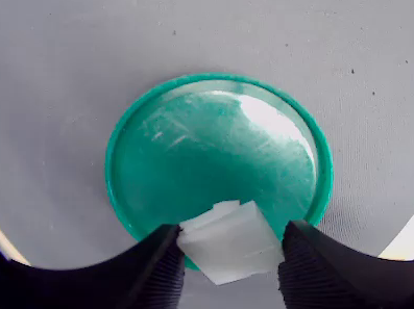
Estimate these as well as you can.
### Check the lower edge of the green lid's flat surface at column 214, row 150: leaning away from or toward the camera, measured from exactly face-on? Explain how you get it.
Normal (right, down, forward): x=-0.08, y=0.29, z=-0.96
Result: Away from the camera

